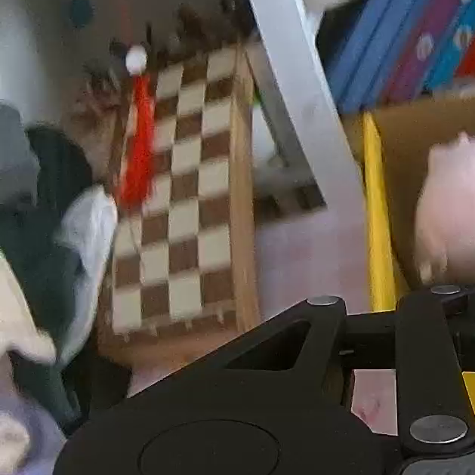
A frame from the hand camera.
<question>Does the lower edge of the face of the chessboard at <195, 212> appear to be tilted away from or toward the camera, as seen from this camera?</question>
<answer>toward the camera</answer>
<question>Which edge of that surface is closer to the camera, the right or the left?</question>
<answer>the right edge</answer>
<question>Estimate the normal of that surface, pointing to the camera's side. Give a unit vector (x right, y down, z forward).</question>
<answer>(-0.46, -0.40, -0.79)</answer>
